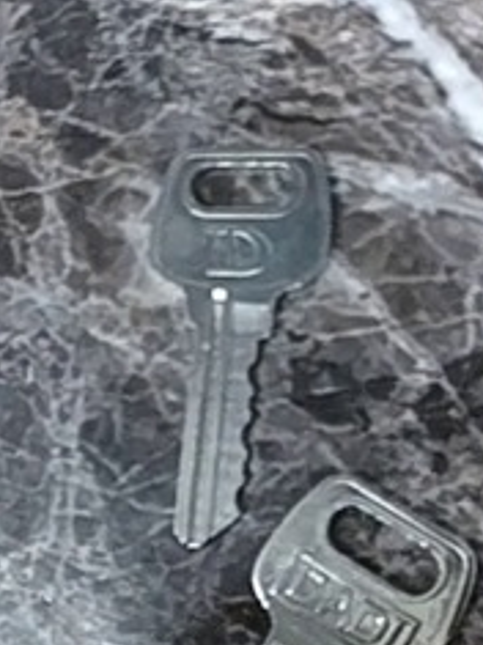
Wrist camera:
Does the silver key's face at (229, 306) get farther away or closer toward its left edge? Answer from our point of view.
farther away

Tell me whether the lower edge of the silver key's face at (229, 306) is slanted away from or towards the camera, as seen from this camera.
towards

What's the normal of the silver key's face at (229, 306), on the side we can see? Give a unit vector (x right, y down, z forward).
[-0.28, -0.16, -0.95]

